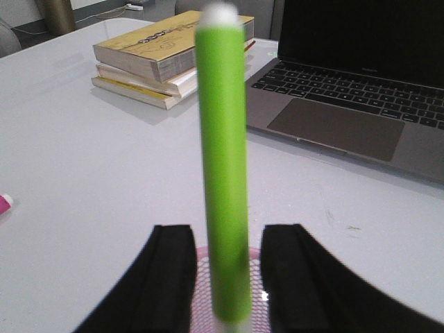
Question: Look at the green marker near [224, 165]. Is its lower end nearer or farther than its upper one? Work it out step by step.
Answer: Ends: lower [231, 332]; upper [217, 2]
Axis, upper to lower (right, down, forward): x=0.05, y=0.95, z=0.31
Result: Farther.

